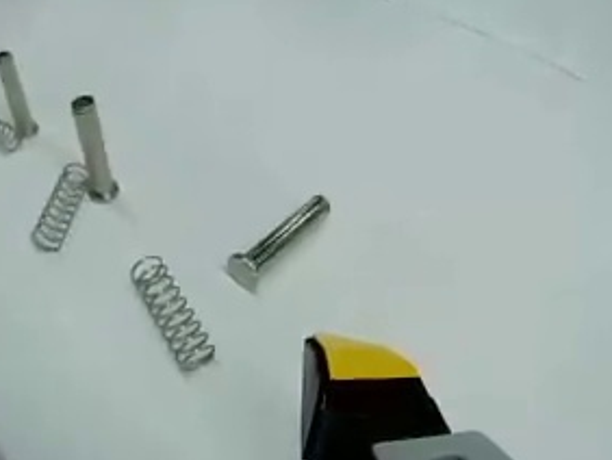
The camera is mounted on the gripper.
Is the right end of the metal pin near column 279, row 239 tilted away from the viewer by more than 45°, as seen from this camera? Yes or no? no
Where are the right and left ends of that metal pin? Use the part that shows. column 324, row 198 and column 232, row 278
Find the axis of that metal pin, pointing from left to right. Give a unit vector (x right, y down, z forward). [0.59, -0.53, 0.61]
